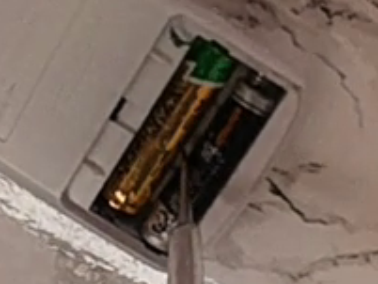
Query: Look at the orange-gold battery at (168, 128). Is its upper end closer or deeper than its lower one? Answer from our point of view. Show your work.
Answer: Ends: upper (219, 45); lower (117, 212)
Axis, lower to upper (right, down, forward): (0.51, -0.83, -0.23)
Result: closer
